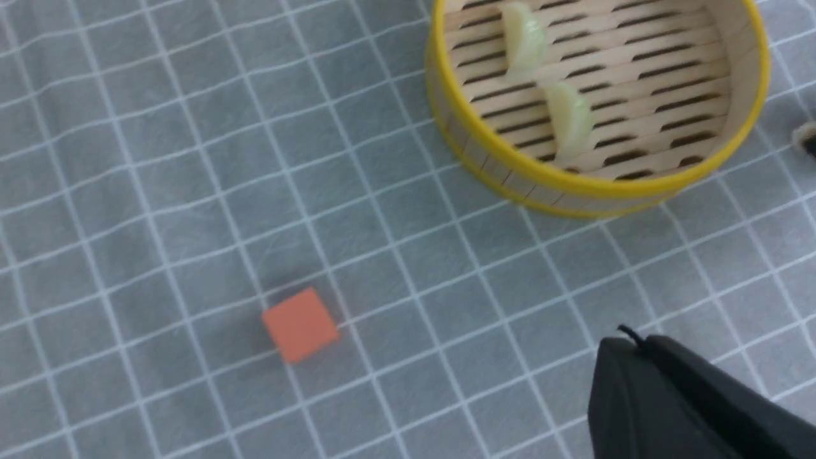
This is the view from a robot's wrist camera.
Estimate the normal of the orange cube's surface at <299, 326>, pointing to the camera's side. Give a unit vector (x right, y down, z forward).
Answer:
(0.03, -0.25, -0.97)
